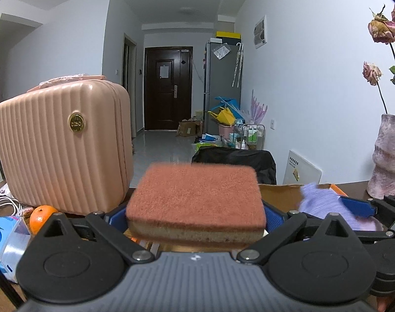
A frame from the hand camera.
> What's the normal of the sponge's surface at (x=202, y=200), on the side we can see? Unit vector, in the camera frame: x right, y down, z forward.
x=0.02, y=-0.84, z=-0.55
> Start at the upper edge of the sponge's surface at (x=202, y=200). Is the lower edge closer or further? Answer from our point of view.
Closer.
